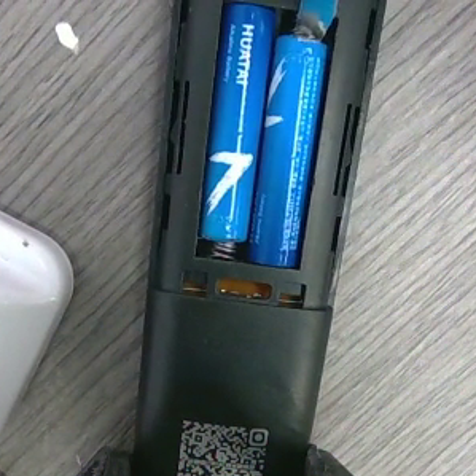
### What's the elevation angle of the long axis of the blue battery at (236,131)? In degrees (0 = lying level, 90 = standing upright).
4 degrees

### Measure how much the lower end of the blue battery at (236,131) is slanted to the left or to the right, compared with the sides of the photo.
7 degrees left

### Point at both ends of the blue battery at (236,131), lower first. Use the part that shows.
(223,243) and (252,4)

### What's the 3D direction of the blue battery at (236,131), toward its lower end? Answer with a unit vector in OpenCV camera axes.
[-0.13, 0.99, 0.01]

